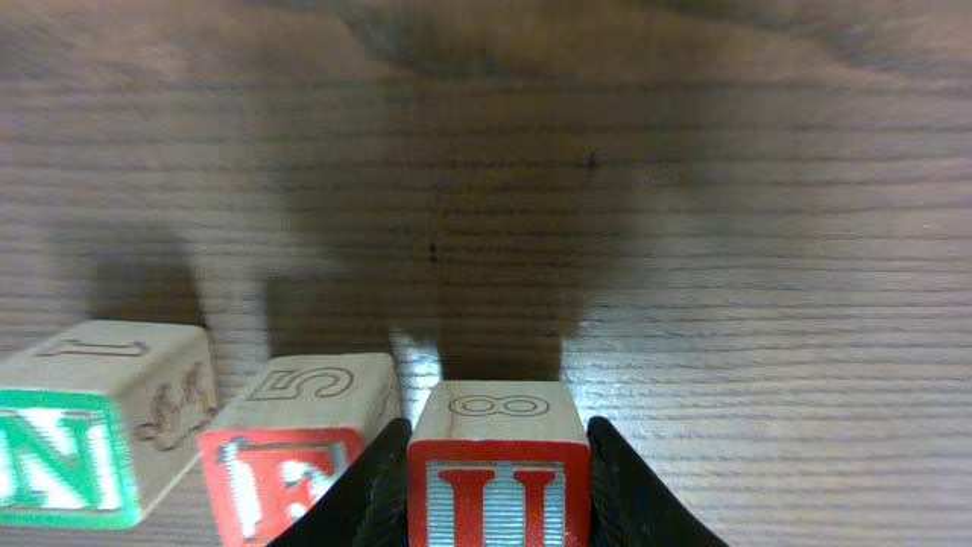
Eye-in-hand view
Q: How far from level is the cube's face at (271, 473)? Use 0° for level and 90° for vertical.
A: 3°
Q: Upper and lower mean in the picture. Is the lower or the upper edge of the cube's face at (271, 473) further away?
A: the lower edge
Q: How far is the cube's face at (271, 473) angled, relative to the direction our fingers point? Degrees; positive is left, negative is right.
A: -2
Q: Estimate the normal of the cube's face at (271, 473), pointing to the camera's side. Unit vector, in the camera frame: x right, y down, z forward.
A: x=0.02, y=0.25, z=-0.97
